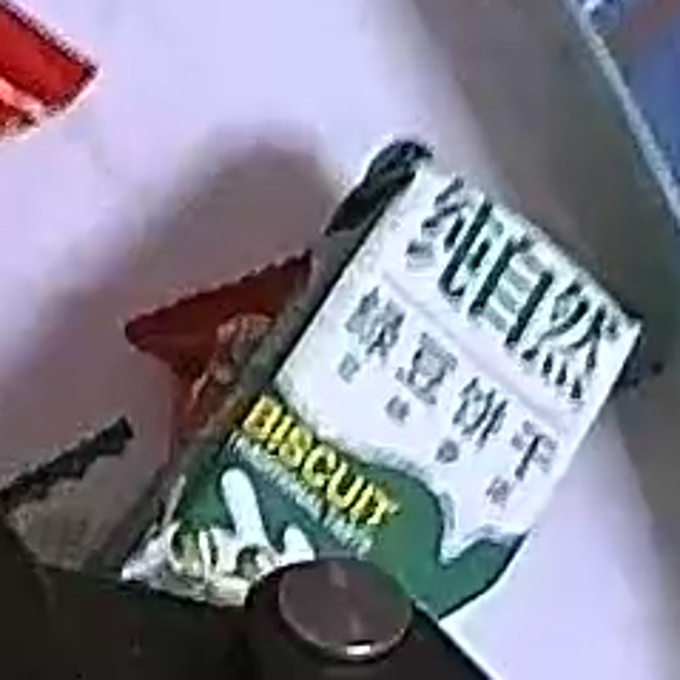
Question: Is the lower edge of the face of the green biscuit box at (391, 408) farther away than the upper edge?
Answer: No.

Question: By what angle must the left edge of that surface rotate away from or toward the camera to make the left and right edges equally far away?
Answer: Turn it 27 degrees away from the camera.

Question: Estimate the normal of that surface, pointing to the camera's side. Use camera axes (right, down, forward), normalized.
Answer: (0.42, -0.16, -0.89)

